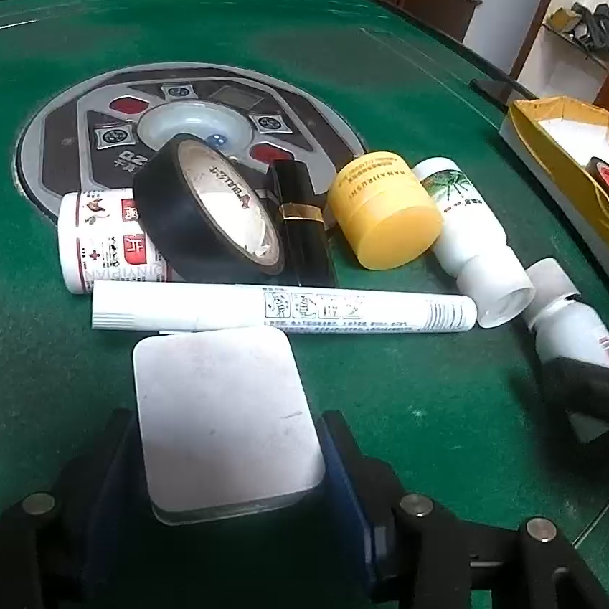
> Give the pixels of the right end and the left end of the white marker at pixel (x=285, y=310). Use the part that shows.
(x=478, y=314) and (x=91, y=305)
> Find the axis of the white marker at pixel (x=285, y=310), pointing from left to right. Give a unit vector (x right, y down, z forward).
(0.88, 0.03, 0.48)
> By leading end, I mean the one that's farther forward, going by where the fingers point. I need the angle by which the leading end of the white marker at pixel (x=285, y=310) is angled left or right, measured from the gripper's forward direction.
right by 73 degrees
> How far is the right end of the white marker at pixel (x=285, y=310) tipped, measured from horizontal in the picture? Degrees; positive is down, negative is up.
1
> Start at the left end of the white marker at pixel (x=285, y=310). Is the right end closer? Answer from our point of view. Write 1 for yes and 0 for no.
0
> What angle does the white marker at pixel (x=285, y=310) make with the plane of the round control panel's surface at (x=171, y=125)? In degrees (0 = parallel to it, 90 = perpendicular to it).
10 degrees
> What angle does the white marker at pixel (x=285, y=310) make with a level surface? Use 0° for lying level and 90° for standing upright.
9 degrees
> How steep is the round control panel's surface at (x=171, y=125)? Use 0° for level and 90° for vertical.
0 degrees
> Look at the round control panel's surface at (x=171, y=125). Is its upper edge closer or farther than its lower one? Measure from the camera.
farther
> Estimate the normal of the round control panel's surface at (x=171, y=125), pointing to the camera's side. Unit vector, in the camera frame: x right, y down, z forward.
(0.25, -0.59, -0.77)
